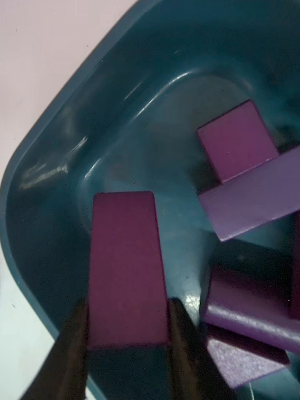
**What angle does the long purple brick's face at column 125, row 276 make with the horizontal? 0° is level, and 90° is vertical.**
44°

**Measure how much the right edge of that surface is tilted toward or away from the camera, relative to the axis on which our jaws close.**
toward by 6°

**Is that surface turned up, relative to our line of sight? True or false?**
true

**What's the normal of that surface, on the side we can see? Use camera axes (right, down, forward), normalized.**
[-0.03, -0.53, -0.85]

